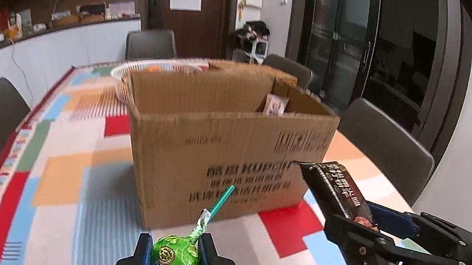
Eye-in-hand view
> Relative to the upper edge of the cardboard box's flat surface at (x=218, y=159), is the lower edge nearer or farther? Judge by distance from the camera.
Farther
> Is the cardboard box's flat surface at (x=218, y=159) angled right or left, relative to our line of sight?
Right
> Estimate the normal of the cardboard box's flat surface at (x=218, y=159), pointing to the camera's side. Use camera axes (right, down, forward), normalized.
x=0.38, y=0.52, z=-0.76
